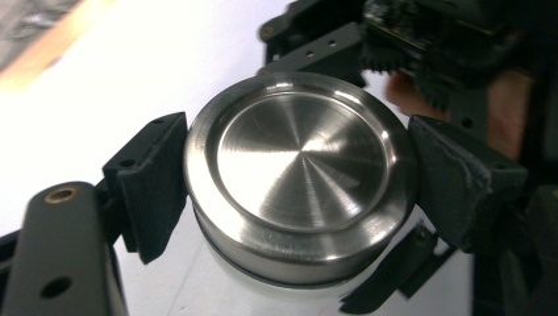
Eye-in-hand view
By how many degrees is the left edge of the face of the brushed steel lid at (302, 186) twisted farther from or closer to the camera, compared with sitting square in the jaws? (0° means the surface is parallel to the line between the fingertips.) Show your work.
Normal (right, down, forward): x=0.03, y=-0.50, z=-0.87
Line between the fingertips: x=1.00, y=0.00, z=0.00
Result: 2° closer.
